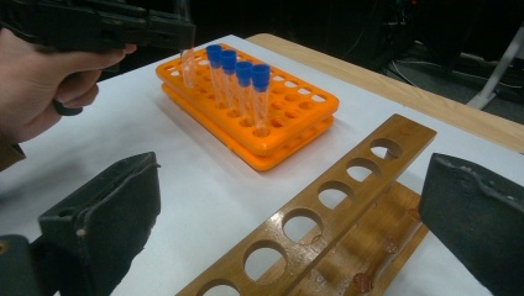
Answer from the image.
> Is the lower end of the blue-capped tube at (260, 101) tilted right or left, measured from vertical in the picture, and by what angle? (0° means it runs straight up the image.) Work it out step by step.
Ends: lower (260, 136); upper (260, 64)
Result: 0°
